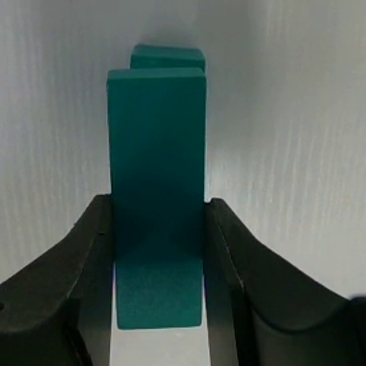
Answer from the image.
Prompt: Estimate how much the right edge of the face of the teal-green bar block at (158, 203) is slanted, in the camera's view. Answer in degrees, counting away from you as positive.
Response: 2

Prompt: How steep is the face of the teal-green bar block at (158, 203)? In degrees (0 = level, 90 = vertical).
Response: 3 deg

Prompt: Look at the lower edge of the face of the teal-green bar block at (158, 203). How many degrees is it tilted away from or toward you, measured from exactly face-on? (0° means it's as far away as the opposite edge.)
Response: away by 24 deg

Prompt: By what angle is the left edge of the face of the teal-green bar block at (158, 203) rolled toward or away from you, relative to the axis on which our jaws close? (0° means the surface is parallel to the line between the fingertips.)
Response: toward by 3 deg

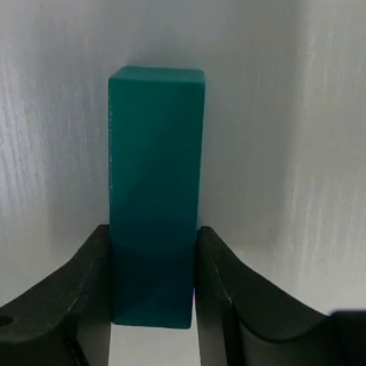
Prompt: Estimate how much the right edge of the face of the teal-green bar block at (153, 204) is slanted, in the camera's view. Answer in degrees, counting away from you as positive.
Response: -4

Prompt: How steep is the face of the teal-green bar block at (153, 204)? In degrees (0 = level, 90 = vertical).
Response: 1 deg

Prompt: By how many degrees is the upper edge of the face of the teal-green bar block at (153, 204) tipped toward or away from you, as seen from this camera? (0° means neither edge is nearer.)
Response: toward by 23 deg

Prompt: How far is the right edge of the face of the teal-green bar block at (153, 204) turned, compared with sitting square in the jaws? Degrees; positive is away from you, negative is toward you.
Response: -3

